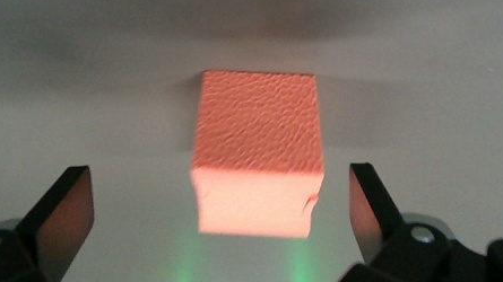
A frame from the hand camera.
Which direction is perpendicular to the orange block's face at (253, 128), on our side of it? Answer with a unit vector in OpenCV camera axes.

x=0.02, y=-0.52, z=-0.86

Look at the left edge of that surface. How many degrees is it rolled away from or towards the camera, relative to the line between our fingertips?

1 degree towards

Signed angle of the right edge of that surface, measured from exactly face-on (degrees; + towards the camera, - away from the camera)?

-1

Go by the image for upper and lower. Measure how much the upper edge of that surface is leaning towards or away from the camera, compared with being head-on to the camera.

33 degrees away

